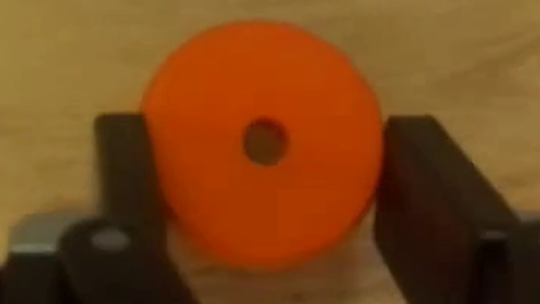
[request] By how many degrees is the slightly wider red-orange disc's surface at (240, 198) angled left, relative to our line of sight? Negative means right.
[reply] -4
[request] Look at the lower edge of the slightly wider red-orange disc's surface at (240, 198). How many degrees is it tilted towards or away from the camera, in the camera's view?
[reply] Towards the camera by 5°
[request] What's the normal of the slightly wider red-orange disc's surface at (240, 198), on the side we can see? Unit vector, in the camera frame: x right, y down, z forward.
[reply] (0.10, -0.13, -0.99)
